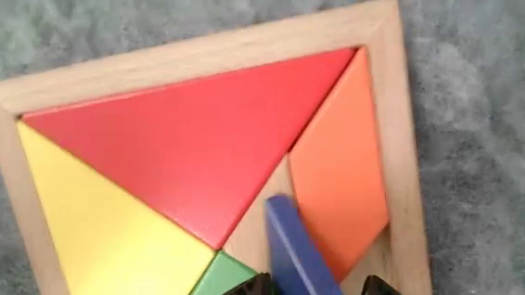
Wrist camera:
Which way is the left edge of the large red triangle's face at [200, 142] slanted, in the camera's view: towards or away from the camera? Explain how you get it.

Normal (right, down, forward): x=-0.16, y=0.05, z=-0.99
Result: away

